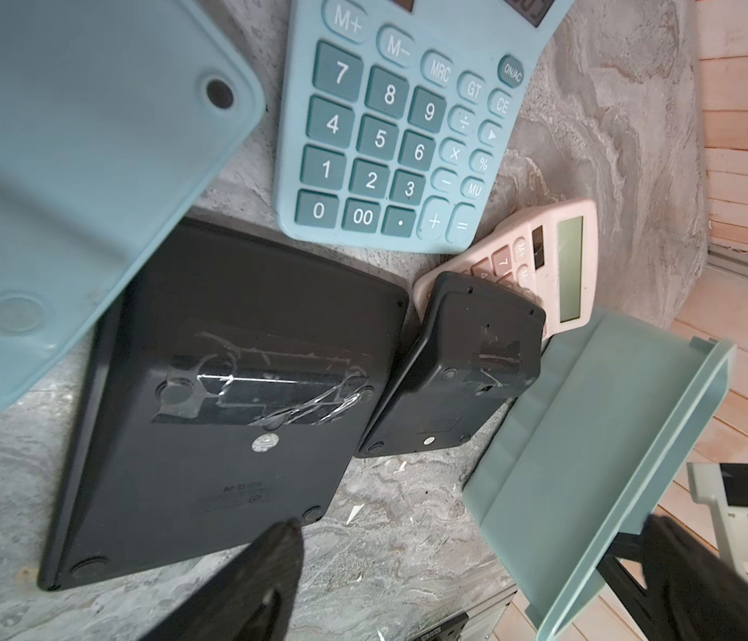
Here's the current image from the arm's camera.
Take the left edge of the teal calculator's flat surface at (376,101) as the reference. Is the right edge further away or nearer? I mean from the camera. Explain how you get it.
Normal (right, down, forward): x=0.43, y=0.53, z=-0.72
Result: Further away
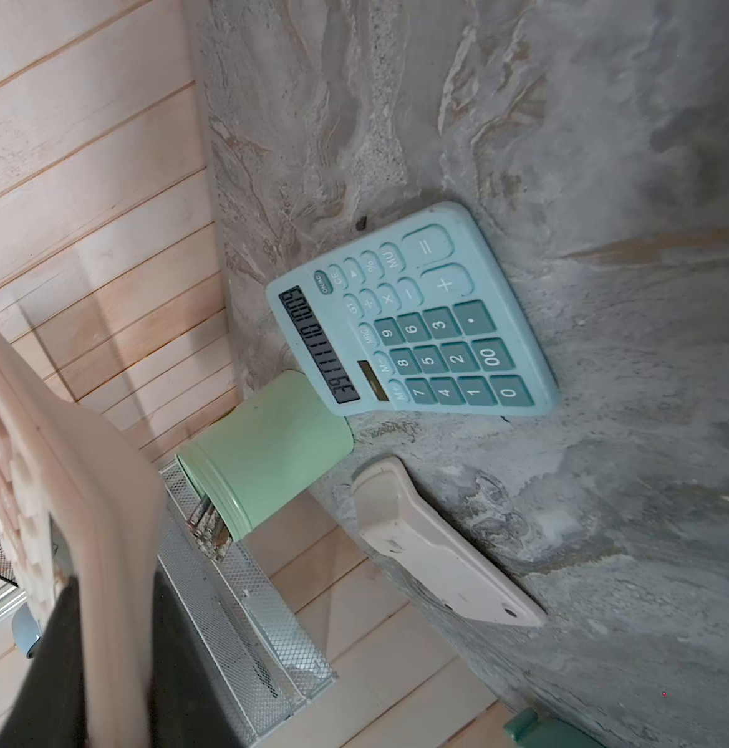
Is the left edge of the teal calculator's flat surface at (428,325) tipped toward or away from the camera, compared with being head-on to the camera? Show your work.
Normal (right, down, forward): x=-0.56, y=0.56, z=-0.61
Result: Away
